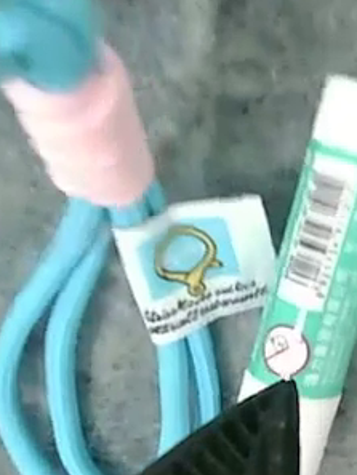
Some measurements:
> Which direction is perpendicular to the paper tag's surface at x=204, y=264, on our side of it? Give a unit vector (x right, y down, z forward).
(0.12, 0.45, -0.88)
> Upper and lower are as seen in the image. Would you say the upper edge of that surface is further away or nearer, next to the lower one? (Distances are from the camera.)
nearer
